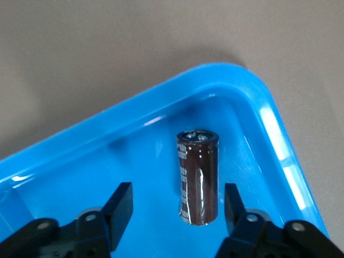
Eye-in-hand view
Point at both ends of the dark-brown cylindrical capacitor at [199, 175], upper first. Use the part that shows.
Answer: [199, 130] and [199, 225]
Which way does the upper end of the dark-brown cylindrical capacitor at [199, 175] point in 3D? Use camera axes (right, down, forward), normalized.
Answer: [-0.04, -0.95, -0.31]
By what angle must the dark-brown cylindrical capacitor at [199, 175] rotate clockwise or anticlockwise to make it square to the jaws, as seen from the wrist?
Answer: 0°
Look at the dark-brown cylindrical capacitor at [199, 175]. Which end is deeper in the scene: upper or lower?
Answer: the lower end
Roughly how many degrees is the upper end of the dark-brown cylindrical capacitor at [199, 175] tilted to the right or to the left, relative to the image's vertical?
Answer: 0°
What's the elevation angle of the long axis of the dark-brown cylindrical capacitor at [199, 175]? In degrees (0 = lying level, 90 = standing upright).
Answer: 2°
